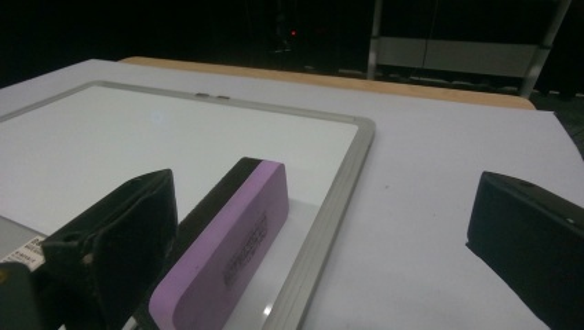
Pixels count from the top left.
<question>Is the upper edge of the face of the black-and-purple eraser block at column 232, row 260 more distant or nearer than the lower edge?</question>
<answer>Nearer.</answer>
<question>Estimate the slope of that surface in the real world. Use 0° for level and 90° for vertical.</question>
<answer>86 degrees.</answer>
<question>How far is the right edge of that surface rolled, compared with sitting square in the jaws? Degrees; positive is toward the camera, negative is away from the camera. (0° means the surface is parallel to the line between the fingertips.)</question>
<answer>-66</answer>
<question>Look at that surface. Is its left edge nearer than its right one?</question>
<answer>Yes.</answer>
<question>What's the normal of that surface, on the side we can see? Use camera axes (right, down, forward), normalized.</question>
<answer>(0.91, 0.16, -0.37)</answer>
